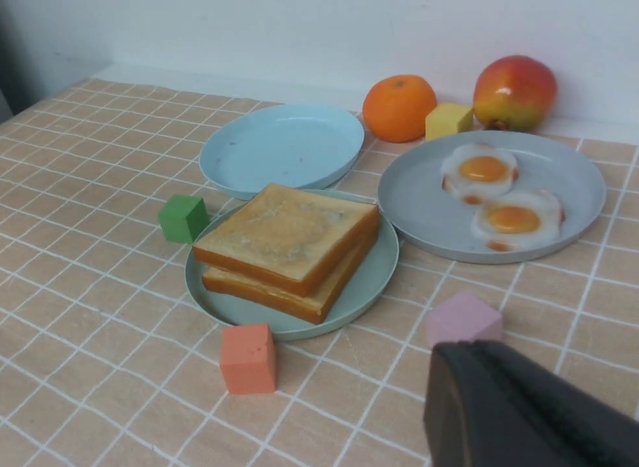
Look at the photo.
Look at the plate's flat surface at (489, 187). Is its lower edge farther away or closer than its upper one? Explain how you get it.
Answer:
Normal (right, down, forward): [-0.15, -0.74, -0.65]
Result: closer
